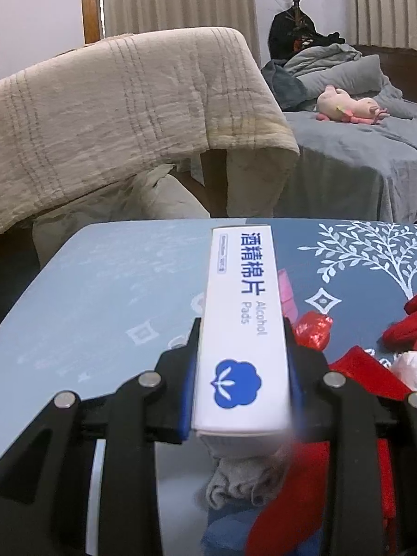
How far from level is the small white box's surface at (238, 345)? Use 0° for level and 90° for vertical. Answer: 4°
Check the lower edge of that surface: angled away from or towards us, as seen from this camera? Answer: Towards
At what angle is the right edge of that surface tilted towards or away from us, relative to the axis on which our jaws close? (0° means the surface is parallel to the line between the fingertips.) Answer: 4° towards
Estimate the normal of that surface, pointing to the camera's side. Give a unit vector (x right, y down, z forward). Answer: [-0.13, -0.70, -0.70]
